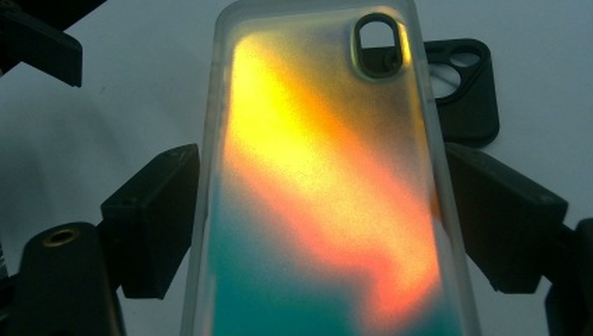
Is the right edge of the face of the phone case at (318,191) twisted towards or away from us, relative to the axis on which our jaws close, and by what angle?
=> Towards by 5 degrees
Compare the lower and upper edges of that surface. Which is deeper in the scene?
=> Upper
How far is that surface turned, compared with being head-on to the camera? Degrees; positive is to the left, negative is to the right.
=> 0
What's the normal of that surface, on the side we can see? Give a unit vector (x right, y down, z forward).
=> x=-0.07, y=-0.32, z=-0.94
